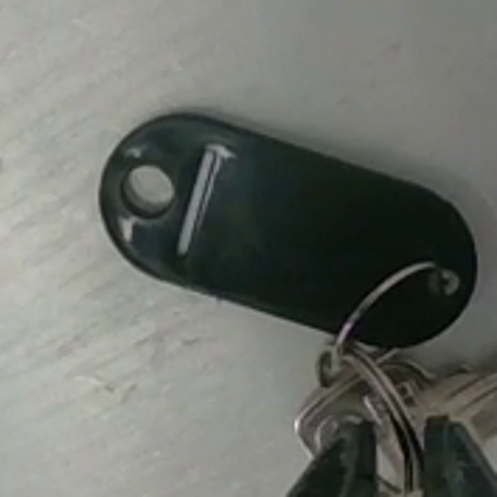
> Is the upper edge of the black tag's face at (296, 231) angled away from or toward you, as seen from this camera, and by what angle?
16° toward
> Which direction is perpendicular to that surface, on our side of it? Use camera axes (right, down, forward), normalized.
x=-0.09, y=0.28, z=-0.95
